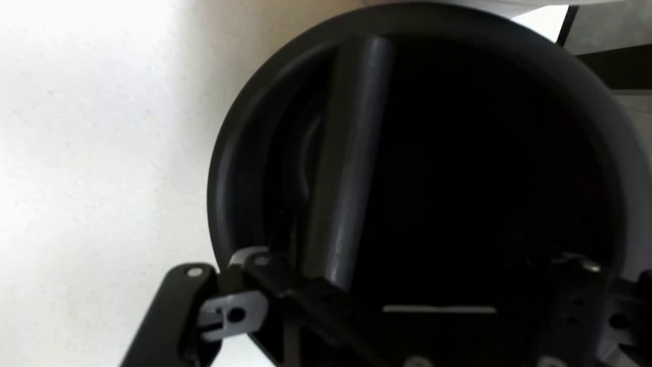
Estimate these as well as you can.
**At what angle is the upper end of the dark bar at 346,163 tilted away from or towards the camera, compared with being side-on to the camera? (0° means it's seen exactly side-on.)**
towards the camera by 12°

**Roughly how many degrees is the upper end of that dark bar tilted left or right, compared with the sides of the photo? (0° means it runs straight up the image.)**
right by 11°

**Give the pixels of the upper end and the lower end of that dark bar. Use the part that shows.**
371,35 and 322,285

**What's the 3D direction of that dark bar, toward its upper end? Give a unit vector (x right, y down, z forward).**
[0.18, -0.95, -0.24]

